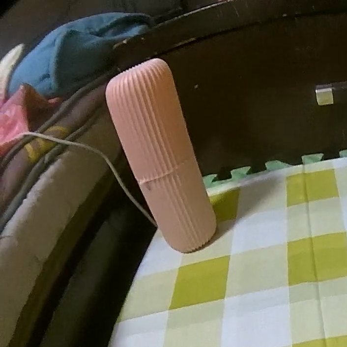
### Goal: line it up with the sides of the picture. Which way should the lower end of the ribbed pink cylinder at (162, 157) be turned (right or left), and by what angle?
Turn it 20 deg left

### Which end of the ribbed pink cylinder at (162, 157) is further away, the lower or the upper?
Lower

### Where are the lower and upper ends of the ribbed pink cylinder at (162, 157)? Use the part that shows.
(199, 247) and (134, 66)

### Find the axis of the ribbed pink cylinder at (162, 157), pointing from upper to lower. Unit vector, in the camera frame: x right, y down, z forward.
x=0.37, y=0.85, z=0.38

